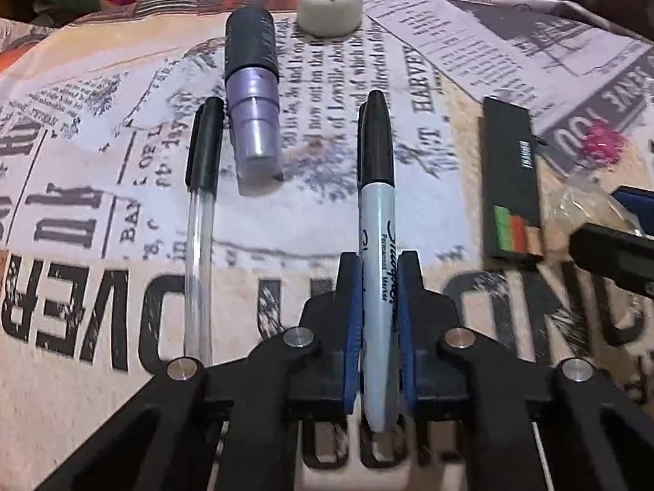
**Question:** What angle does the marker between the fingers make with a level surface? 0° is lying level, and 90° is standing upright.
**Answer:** 0°

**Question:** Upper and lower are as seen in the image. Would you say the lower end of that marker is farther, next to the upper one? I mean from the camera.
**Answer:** nope

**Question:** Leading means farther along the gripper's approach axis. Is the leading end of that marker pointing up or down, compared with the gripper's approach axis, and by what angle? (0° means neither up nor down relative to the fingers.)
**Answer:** up by 43°

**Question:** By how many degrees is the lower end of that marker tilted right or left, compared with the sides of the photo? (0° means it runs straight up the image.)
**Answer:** right by 1°

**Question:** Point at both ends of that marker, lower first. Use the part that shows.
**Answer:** (381, 432) and (374, 90)

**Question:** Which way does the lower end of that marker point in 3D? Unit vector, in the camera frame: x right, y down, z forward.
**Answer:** x=-0.04, y=0.94, z=-0.35

